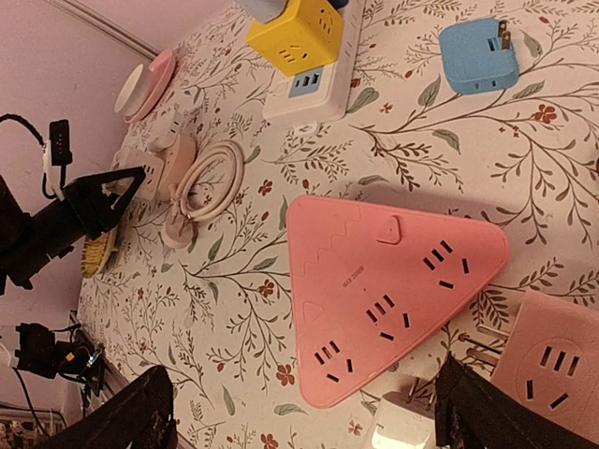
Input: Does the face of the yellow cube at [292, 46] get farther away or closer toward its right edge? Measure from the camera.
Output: Closer.
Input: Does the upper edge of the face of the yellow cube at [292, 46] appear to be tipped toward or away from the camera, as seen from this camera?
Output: Toward.
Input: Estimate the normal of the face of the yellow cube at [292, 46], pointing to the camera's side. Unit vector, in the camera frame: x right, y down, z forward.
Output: [-0.19, 0.96, -0.20]
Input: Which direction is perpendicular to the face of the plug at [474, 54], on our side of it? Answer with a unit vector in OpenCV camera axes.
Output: [-0.60, -0.27, -0.75]
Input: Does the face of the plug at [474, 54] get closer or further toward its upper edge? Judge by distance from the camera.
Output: Further.
